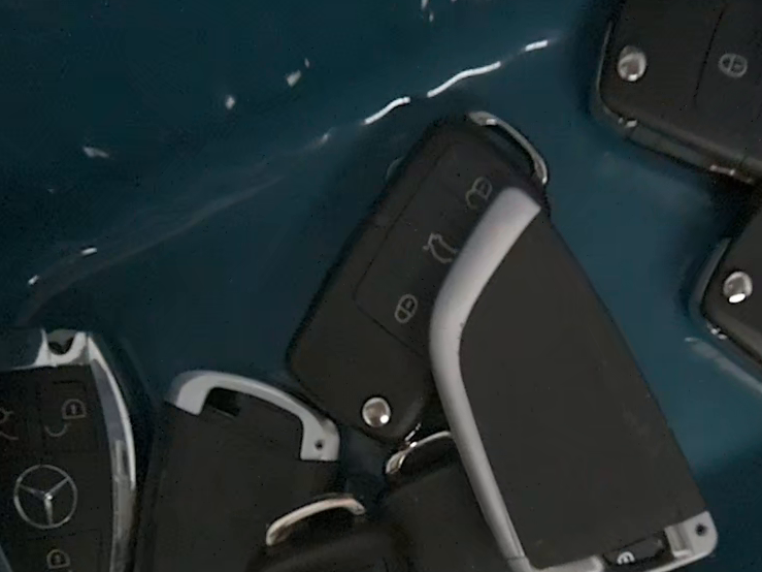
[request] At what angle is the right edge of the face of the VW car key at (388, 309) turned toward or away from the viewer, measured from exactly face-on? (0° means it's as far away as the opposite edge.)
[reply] 2° toward the viewer
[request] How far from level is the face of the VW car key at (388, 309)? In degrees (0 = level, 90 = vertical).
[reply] 3°
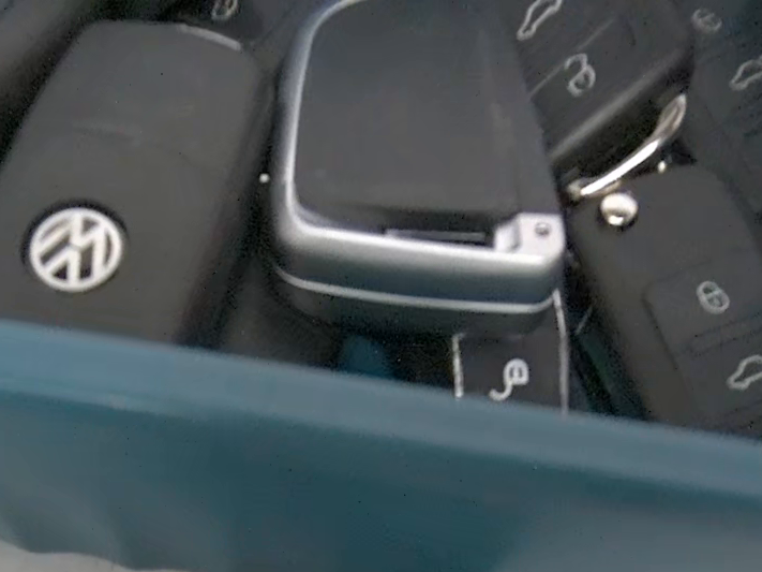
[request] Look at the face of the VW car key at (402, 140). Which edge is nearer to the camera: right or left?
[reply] the left edge
